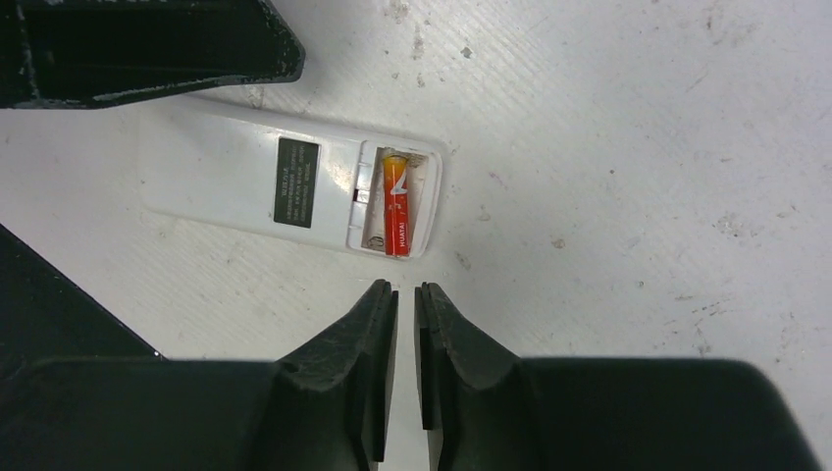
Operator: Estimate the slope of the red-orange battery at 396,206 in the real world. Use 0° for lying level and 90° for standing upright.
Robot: 8 degrees
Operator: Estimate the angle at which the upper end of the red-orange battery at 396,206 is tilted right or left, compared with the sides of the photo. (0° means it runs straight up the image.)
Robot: left by 1 degree
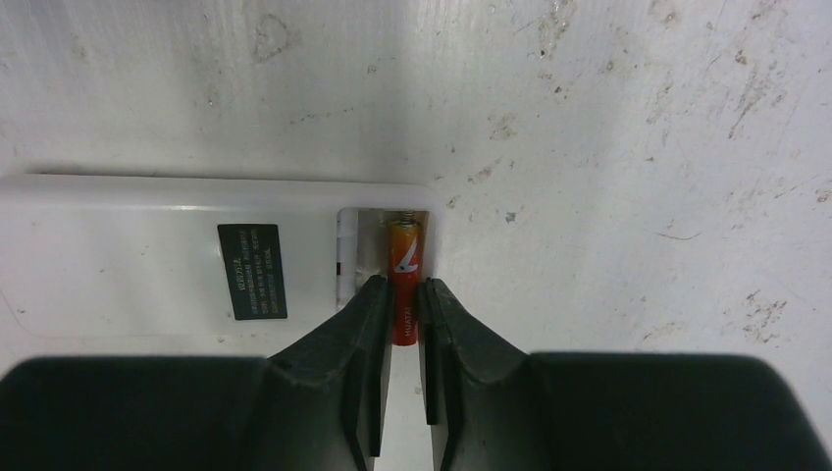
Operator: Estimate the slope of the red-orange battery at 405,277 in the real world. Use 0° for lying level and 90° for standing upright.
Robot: 9 degrees
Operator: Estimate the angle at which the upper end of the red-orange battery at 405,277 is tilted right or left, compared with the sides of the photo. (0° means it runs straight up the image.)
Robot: 0 degrees
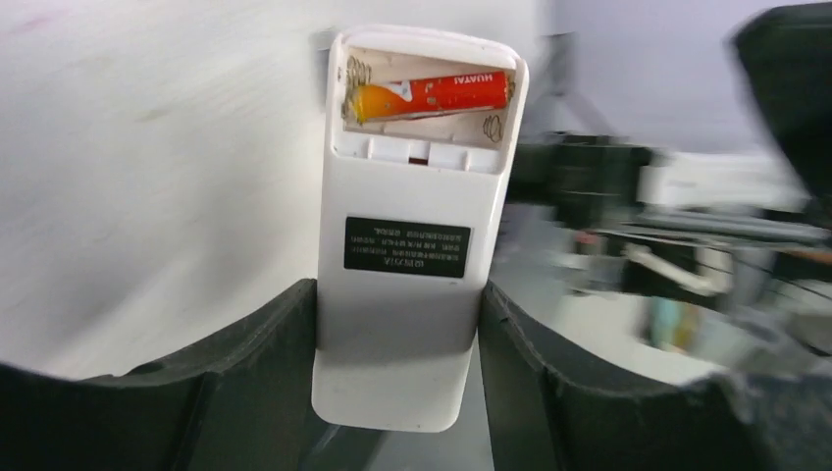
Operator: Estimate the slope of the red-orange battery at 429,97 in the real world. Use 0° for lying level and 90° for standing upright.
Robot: 59 degrees
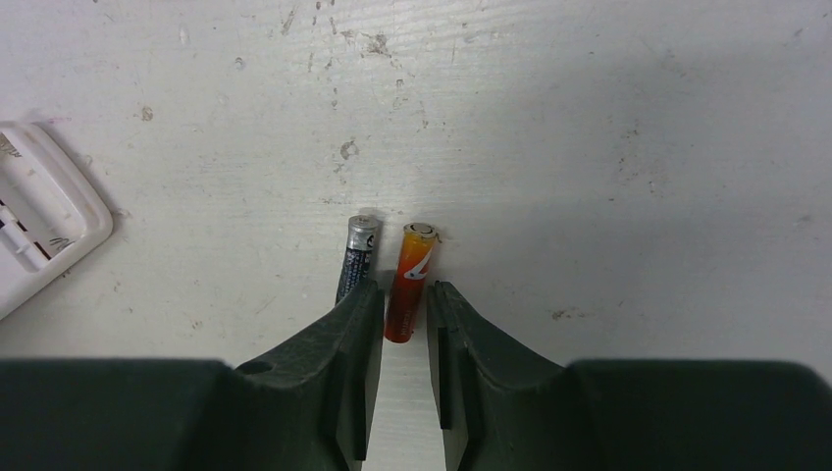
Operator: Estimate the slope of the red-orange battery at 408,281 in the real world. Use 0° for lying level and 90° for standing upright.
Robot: 1 degree
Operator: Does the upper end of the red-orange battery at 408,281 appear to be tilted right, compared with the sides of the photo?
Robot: yep
